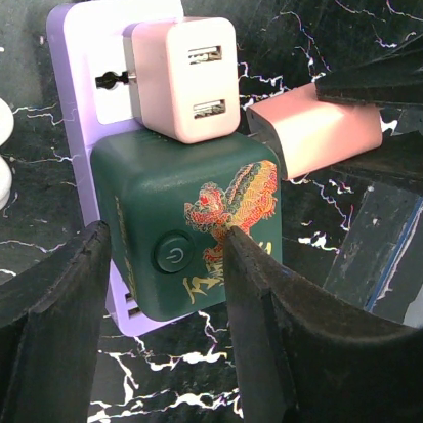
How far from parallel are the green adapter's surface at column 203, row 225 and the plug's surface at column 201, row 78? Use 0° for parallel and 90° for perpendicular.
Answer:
3 deg
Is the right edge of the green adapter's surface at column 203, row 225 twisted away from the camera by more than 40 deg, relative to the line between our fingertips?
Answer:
no
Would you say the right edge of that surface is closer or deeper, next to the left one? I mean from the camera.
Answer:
deeper
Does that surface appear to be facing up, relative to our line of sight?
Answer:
no
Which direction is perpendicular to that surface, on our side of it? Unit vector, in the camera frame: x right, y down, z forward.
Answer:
x=0.43, y=0.34, z=-0.83
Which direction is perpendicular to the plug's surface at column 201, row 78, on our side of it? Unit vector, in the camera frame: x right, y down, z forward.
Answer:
x=0.49, y=0.33, z=-0.81
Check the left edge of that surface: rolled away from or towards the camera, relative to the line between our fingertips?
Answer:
towards
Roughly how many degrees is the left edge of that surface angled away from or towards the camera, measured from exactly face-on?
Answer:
towards by 28 deg
